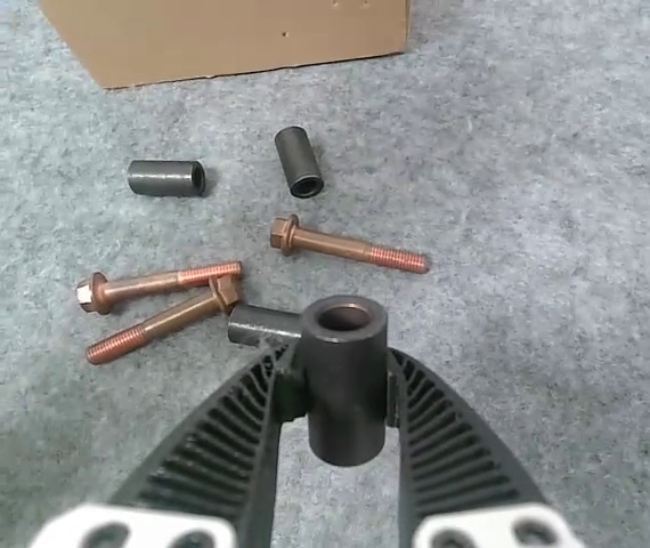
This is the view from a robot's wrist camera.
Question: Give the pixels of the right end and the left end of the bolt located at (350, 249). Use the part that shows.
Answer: (428, 266) and (270, 231)

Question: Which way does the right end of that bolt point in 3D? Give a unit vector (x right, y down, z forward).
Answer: (0.97, 0.22, -0.14)

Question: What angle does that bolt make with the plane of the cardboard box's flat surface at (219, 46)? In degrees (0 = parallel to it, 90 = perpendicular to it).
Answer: 17°

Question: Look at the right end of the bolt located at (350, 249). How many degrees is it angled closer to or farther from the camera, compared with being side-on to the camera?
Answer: 6° closer

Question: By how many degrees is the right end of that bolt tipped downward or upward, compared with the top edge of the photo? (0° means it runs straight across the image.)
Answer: 12° down

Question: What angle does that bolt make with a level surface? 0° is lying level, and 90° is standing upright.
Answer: 6°

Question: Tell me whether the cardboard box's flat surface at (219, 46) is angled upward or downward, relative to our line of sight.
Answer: Down

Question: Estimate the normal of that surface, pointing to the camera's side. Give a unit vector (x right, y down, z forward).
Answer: (0.04, 0.91, -0.41)

